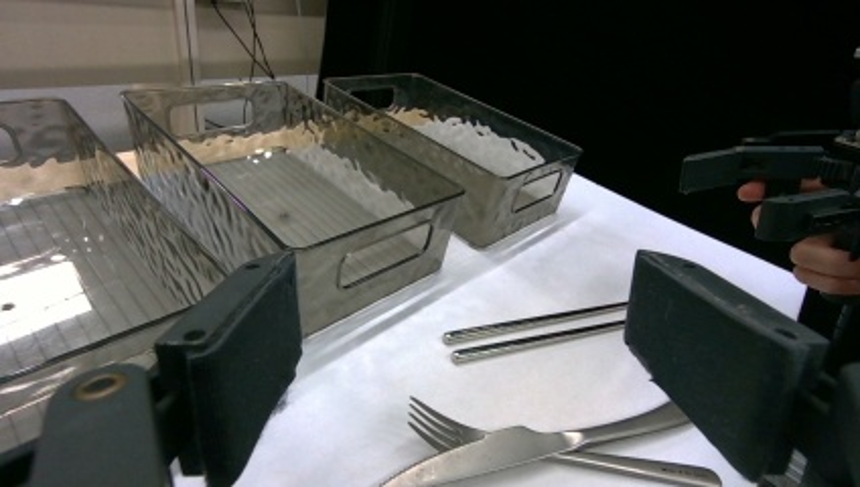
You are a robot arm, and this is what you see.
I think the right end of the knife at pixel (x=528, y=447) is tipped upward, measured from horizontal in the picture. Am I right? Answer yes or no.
yes
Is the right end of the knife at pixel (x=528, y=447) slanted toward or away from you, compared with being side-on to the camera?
away
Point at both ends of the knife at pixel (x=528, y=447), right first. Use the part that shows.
(x=686, y=416) and (x=381, y=474)
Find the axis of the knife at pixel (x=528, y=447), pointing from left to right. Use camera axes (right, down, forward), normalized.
(0.92, 0.02, 0.39)
